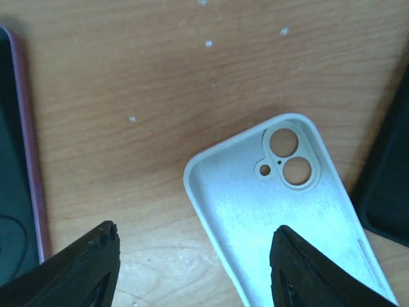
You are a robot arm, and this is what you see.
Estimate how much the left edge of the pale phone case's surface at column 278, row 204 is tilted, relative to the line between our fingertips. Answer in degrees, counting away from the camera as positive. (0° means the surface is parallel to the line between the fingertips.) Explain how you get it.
Normal (right, down, forward): (0.02, 0.10, -1.00)
Line between the fingertips: (1.00, -0.01, 0.02)
Result: 0
